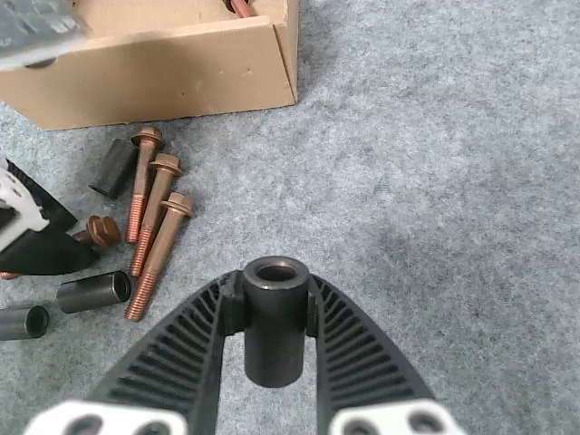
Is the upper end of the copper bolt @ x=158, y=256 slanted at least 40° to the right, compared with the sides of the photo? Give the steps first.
Ends: upper x=182, y=195; lower x=131, y=321
Result: no
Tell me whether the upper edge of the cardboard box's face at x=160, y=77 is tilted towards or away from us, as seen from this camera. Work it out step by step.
Normal (right, down, forward): (-0.02, 0.93, -0.37)
Result: towards
